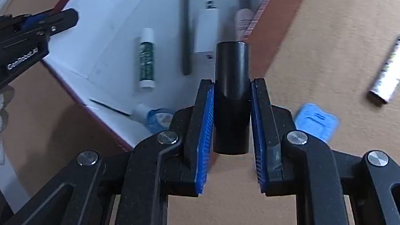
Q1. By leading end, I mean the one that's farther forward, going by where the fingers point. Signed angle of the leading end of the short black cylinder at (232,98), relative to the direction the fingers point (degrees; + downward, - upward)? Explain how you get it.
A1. Ends: upper (233,41); lower (231,155)
Axis, lower to upper (right, down, forward): x=0.02, y=-0.99, z=-0.16
Fingers: x=0.11, y=-0.57, z=0.81
Result: -64

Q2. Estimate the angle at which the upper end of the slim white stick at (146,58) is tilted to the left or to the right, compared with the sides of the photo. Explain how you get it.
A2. Ends: upper (146,28); lower (147,89)
Result: 1° to the left

